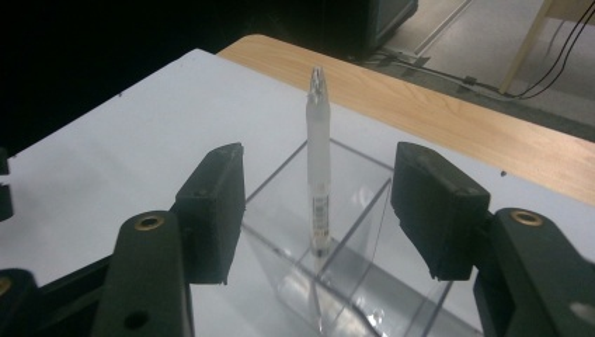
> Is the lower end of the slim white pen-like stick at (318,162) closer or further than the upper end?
further
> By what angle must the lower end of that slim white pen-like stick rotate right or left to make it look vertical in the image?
turn it left by 1 deg
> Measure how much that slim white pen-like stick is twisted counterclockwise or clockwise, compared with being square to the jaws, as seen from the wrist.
counterclockwise by 3 deg
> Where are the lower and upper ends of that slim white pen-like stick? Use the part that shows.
(320,256) and (316,66)
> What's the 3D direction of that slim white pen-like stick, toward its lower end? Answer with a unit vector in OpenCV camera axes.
(0.04, 0.95, 0.29)
